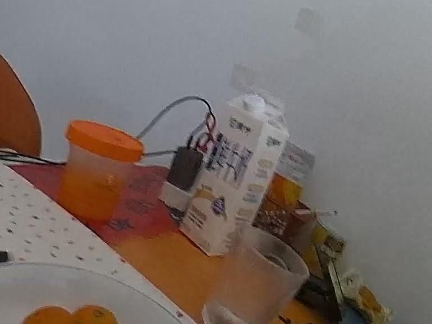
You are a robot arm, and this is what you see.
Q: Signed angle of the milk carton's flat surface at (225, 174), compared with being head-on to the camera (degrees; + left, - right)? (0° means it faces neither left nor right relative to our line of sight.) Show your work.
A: Normal (right, down, forward): (-0.60, -0.12, -0.79)
Result: 36
